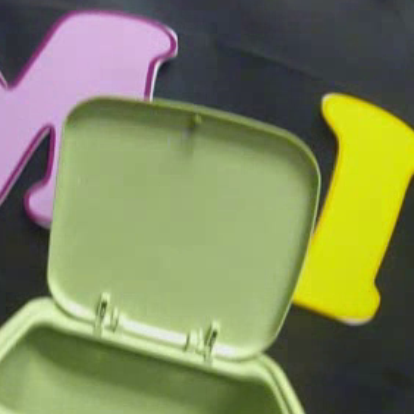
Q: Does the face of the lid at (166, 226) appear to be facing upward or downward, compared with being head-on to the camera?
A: down
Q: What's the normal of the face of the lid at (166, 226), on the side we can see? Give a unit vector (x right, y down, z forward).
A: (0.07, 0.13, -0.99)
